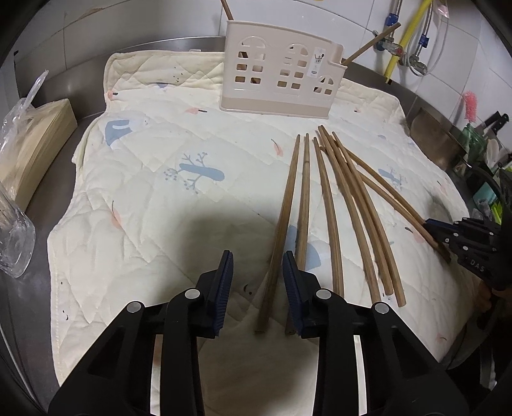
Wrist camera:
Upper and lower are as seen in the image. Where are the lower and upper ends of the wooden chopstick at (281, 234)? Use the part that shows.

(259, 332) and (298, 134)

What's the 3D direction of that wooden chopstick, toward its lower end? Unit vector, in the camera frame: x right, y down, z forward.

(-0.23, 0.75, -0.62)

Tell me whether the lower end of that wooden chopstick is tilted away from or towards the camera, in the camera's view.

Towards

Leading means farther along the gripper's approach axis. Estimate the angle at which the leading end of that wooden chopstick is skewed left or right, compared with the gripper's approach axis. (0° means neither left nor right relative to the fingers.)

Right by 16 deg

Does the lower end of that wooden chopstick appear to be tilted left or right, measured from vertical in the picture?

Left

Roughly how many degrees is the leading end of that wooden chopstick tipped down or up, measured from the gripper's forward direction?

Up by 35 deg

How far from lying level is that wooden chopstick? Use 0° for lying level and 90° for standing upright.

0 deg

